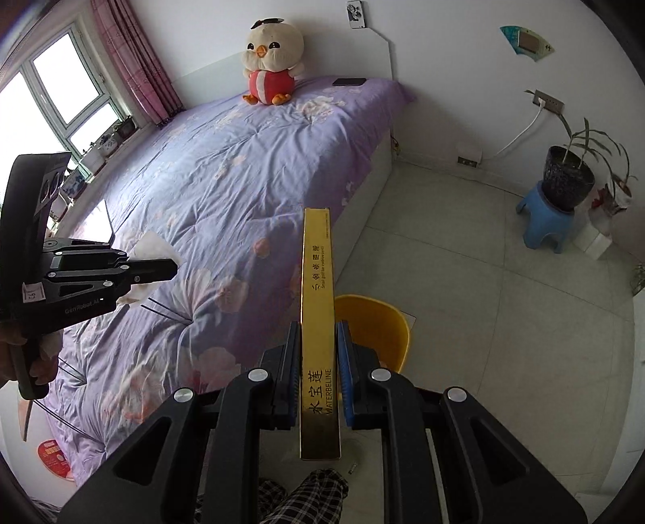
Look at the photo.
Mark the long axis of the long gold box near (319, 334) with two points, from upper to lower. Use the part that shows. (318, 207) and (320, 460)
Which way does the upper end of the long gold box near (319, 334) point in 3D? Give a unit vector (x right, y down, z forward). (-0.01, -0.81, 0.59)
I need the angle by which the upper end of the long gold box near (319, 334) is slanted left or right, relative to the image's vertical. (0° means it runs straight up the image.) left by 1 degree
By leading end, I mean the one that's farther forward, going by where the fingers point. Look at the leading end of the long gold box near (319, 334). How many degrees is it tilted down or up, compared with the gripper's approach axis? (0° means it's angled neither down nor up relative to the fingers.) up by 40 degrees
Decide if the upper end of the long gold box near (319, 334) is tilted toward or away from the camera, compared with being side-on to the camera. away
